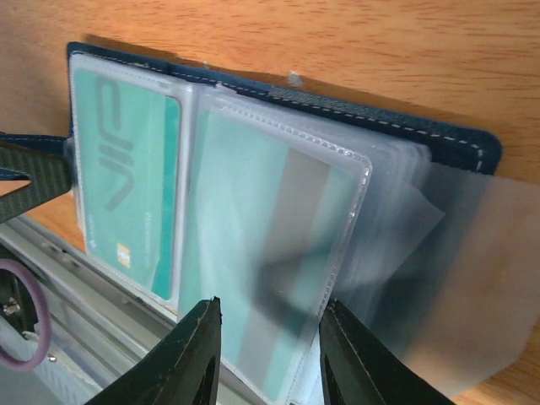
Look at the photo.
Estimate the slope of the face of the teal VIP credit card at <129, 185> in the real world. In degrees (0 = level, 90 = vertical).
0°.

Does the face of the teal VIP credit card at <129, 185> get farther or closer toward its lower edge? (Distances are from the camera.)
Farther.

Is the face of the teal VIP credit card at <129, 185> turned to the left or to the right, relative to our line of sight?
To the left.

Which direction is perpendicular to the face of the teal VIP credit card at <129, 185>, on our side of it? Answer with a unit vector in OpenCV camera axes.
[-0.53, 0.28, -0.80]

